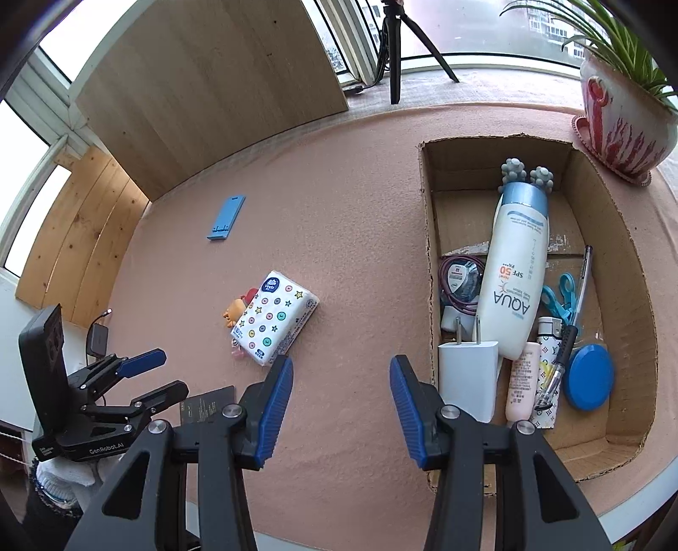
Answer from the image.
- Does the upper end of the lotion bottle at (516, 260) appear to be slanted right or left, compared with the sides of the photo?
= Right
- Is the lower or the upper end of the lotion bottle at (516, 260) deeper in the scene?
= The upper end
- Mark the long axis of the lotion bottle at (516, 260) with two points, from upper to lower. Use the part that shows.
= (522, 164) and (495, 355)
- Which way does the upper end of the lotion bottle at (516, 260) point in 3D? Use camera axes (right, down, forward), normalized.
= [0.40, -0.88, 0.25]
